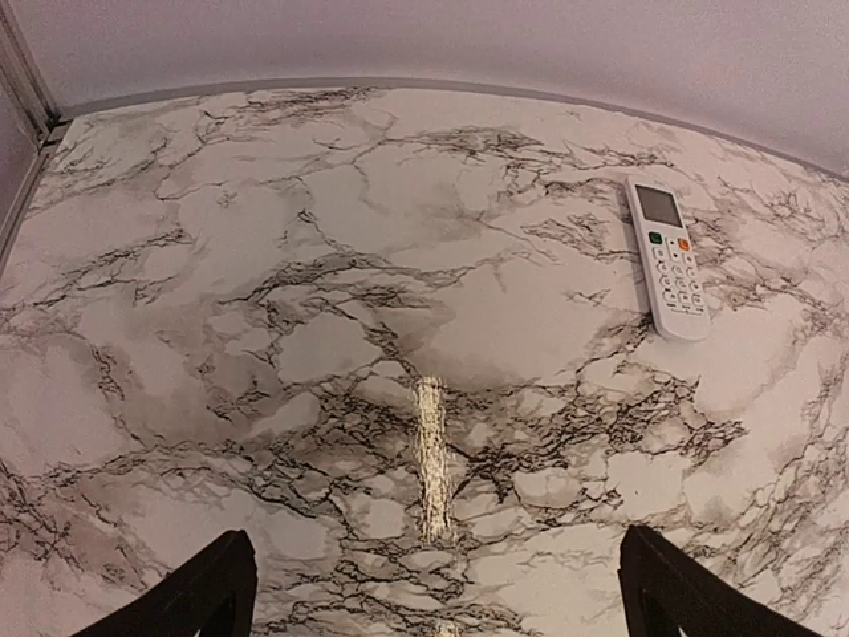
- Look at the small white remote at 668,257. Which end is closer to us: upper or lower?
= The lower end.
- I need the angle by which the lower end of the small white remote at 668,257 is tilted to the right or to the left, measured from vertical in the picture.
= To the right by 14°.
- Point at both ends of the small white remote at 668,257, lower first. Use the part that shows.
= 687,343 and 644,173
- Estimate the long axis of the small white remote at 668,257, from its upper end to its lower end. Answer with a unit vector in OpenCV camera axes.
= x=-0.07, y=0.89, z=-0.45
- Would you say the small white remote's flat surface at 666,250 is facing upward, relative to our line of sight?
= Yes.
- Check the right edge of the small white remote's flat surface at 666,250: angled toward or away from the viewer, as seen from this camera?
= Away from the viewer.
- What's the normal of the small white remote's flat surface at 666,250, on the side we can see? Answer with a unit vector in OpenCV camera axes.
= x=0.08, y=-0.45, z=-0.89
